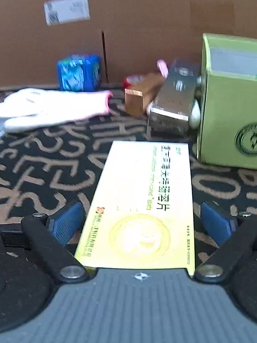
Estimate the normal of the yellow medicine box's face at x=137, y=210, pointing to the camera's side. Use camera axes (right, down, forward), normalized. (-0.06, -0.77, -0.64)
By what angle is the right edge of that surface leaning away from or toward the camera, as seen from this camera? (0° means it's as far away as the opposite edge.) 3 deg toward the camera.
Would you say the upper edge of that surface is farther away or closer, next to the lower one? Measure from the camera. Farther away.
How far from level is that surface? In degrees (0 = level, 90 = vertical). 3 deg.
